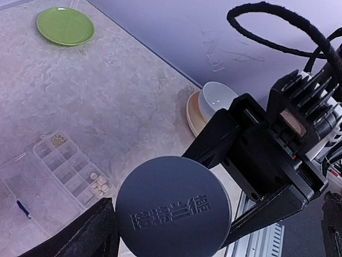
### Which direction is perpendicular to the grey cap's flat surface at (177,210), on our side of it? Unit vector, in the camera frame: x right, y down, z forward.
x=-0.17, y=-0.34, z=-0.92

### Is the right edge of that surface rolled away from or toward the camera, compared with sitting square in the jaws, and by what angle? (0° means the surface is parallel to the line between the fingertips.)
1 degree away from the camera

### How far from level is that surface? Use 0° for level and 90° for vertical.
39 degrees

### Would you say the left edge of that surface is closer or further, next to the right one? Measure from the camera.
further

